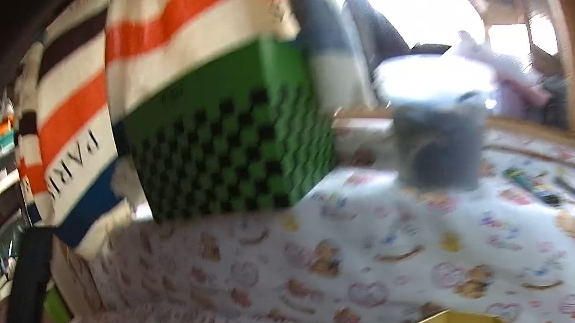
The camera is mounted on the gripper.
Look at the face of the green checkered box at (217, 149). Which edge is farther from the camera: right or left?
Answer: The left edge
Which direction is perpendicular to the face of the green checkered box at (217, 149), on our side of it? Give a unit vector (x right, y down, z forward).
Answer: x=-0.41, y=0.25, z=-0.88
